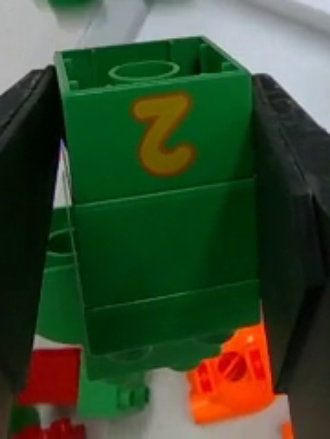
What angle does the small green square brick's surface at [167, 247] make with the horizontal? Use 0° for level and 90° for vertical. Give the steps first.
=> Normal (right, down, forward): x=0.17, y=0.41, z=-0.90
Up: x=-0.38, y=-0.14, z=-0.92
Result: 45°
